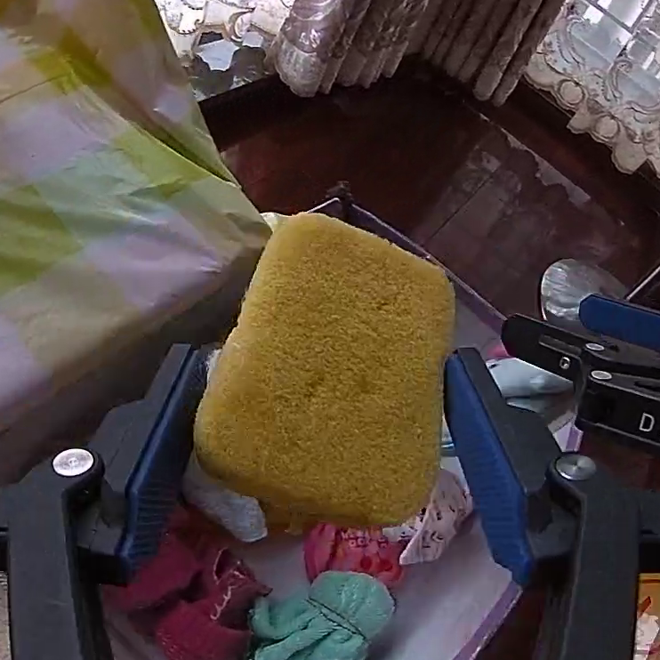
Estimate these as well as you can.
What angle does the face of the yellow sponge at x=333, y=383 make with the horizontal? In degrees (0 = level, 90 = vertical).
12 degrees
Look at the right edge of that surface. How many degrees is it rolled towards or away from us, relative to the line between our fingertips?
17 degrees away from us
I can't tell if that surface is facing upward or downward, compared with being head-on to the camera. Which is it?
Upward
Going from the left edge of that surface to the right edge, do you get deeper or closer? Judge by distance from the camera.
Deeper
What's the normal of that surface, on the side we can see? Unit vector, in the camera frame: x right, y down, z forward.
(0.33, -0.32, -0.89)
